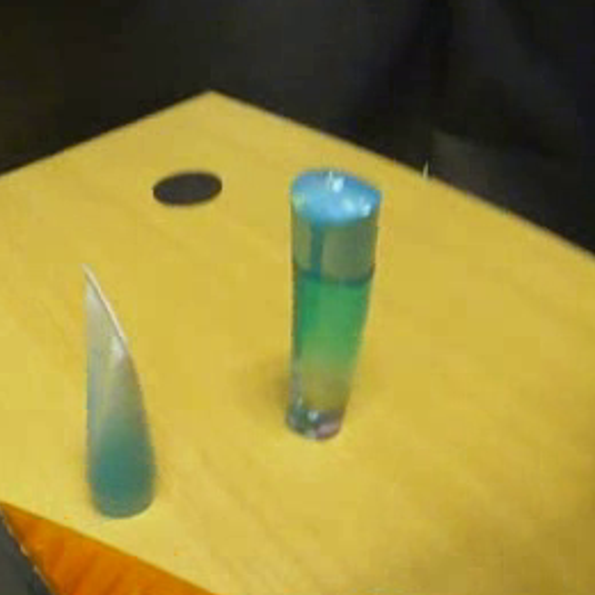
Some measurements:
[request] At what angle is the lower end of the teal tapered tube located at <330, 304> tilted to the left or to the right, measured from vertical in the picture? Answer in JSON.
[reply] {"direction": "left", "degrees": 5}
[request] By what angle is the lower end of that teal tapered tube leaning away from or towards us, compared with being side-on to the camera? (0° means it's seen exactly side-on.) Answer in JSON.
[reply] {"direction": "away", "degrees": 49}
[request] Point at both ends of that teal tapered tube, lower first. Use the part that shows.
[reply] <311, 437> and <334, 170>
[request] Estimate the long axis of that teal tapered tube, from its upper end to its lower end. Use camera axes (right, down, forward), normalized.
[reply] x=-0.01, y=0.69, z=0.73
